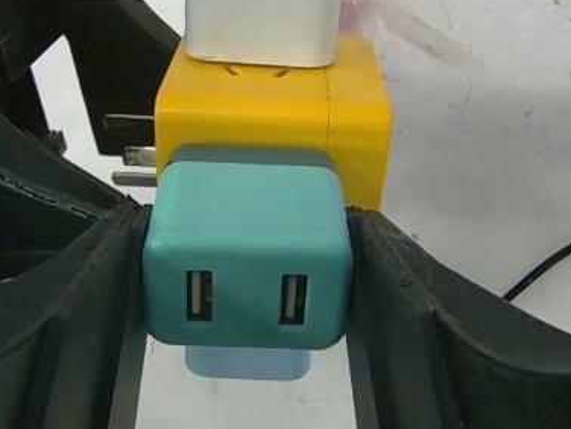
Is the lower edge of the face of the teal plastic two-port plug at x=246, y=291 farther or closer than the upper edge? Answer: farther
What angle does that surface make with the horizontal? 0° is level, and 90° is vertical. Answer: 52°
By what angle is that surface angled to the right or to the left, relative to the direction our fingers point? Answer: 0°
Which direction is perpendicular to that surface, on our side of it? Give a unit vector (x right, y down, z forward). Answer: [0.03, 0.39, -0.92]
